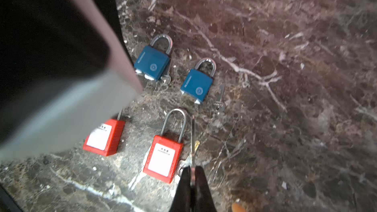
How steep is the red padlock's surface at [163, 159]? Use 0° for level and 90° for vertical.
1°

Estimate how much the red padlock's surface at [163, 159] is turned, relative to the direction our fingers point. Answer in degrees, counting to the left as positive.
6

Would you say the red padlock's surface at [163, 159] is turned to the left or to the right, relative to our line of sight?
left

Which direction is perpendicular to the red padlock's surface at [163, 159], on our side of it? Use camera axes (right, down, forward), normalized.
x=-0.09, y=-0.14, z=-0.99

